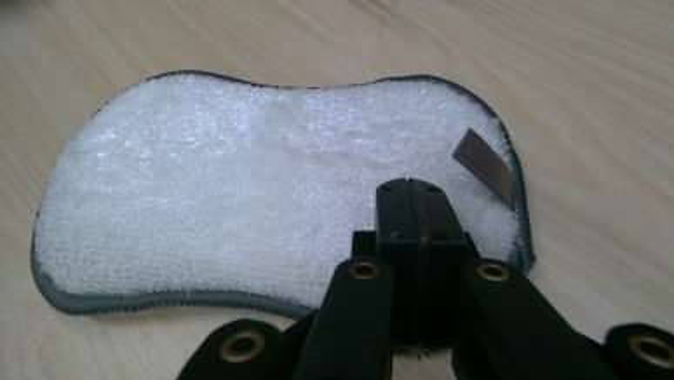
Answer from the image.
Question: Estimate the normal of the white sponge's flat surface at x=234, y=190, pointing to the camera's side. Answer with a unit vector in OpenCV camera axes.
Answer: (-0.11, -0.42, -0.90)

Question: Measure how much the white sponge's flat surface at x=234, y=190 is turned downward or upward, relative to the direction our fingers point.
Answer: 44° upward

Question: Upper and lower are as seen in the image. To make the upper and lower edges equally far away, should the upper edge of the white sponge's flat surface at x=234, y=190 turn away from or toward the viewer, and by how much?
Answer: turn it 27° toward the viewer

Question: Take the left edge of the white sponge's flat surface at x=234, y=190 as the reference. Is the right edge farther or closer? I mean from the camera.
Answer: closer

